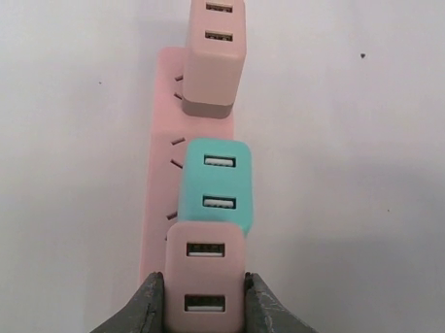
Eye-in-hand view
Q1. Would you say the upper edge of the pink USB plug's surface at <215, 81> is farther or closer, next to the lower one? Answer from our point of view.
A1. closer

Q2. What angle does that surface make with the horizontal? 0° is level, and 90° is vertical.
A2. 80 degrees

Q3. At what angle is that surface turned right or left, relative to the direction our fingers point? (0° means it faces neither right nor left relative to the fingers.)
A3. left by 1 degree

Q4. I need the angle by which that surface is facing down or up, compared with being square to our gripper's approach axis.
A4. down by 8 degrees

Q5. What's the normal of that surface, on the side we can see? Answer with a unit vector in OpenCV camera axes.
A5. [0.00, 0.75, -0.66]

